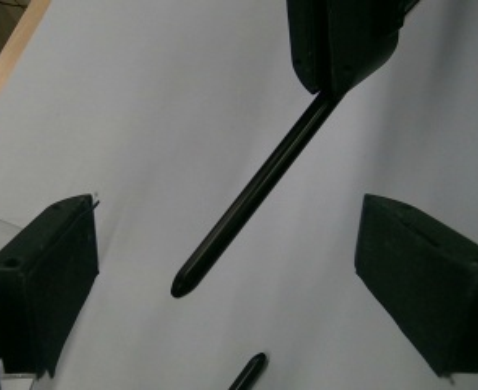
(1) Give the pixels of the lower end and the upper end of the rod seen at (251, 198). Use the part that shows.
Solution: (174, 296) and (333, 93)
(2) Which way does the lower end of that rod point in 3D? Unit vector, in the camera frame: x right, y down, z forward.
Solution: x=-0.60, y=0.76, z=-0.26
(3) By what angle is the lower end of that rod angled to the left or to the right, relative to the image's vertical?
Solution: To the left by 38°.
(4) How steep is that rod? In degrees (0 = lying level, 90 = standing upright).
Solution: 6°.
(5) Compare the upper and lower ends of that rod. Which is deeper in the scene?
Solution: The upper end.
